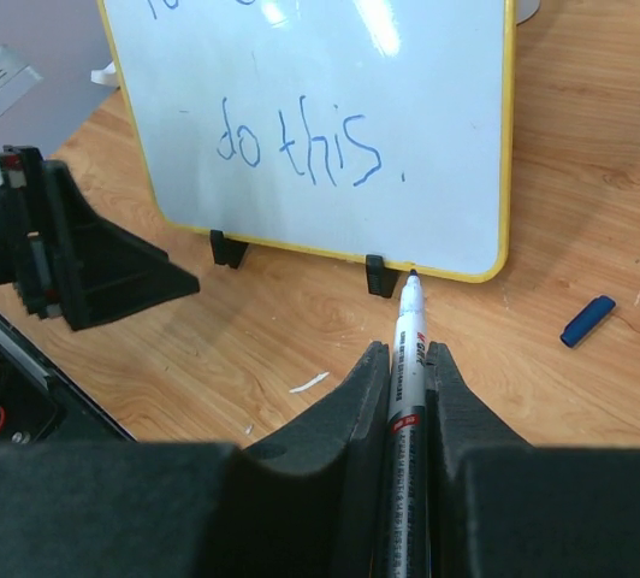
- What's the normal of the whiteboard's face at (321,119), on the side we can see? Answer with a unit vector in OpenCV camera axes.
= x=-0.61, y=0.41, z=-0.68
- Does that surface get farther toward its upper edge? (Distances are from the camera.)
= no
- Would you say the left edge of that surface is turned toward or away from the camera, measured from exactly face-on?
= away
